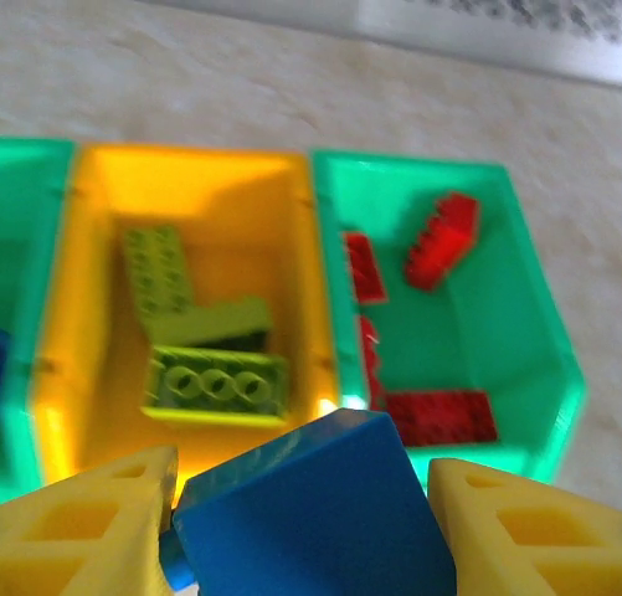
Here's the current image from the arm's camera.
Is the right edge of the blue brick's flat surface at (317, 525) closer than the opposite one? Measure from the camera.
no
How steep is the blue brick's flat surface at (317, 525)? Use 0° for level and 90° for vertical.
21 deg
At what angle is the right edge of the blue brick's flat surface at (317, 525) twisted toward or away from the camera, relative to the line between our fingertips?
away by 7 deg
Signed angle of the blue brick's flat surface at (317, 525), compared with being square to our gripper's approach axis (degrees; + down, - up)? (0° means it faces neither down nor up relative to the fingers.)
-33
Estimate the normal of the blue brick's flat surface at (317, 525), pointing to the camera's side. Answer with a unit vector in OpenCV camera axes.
x=0.12, y=-0.12, z=-0.98
